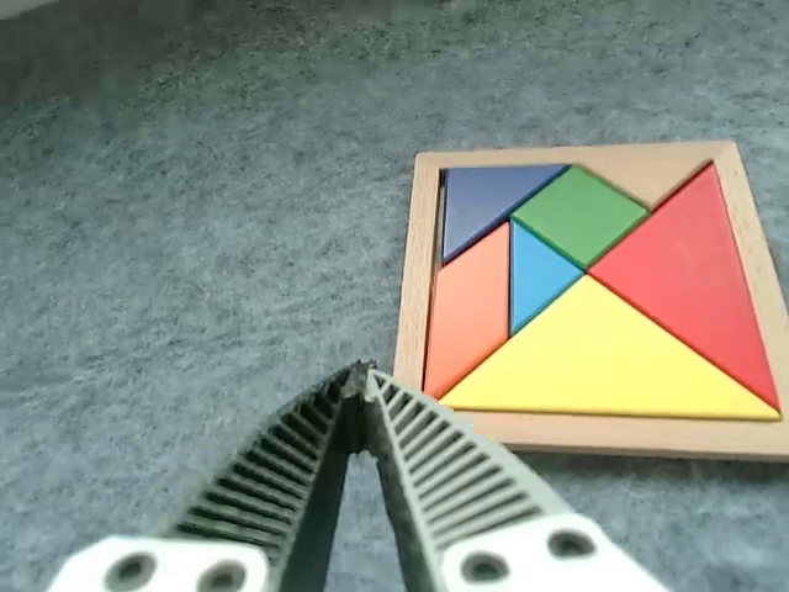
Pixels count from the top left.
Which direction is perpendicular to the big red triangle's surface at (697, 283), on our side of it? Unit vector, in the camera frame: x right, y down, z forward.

[-0.14, -0.53, -0.84]

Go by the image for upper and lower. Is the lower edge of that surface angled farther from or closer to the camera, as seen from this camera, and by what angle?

35 degrees closer

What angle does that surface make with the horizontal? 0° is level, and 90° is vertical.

1 degree

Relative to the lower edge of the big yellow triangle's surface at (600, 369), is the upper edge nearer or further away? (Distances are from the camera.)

further away

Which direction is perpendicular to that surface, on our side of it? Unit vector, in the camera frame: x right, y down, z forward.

[-0.17, -0.53, -0.83]

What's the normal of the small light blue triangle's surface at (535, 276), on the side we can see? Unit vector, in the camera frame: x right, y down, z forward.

[-0.18, -0.53, -0.83]

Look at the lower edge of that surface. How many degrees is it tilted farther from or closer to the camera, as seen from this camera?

34 degrees closer

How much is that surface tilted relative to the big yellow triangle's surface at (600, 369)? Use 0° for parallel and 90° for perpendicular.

1 degree

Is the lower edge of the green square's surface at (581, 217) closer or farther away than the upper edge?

closer

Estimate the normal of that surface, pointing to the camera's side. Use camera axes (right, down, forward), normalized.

[-0.17, -0.56, -0.81]

